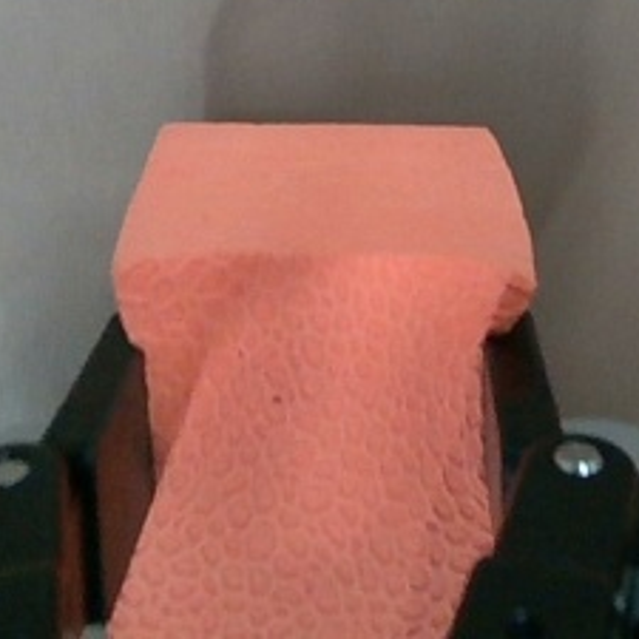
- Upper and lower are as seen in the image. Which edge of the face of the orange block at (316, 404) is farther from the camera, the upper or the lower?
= Lower.
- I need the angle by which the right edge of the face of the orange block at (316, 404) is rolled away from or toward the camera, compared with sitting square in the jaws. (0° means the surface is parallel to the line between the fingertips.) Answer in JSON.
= {"direction": "none", "degrees": 0}
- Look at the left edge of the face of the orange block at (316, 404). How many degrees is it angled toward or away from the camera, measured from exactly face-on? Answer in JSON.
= {"direction": "away", "degrees": 3}
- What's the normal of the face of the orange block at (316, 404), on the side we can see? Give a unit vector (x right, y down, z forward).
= (-0.06, 0.14, -0.99)
